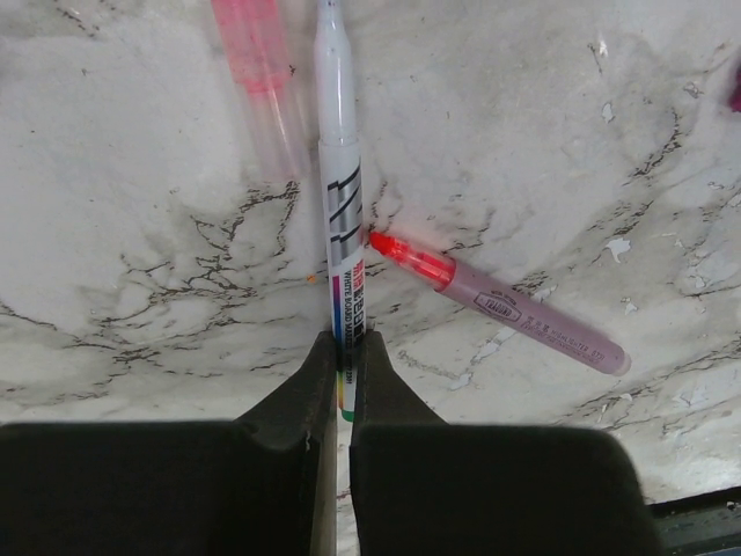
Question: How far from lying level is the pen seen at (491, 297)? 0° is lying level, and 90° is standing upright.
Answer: 2 degrees

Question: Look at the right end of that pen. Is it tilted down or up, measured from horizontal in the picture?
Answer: Down

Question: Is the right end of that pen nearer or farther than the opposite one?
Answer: Farther

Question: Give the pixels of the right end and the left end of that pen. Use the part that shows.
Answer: (628, 368) and (370, 235)

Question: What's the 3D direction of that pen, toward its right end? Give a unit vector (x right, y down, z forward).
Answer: (0.86, 0.41, 0.32)

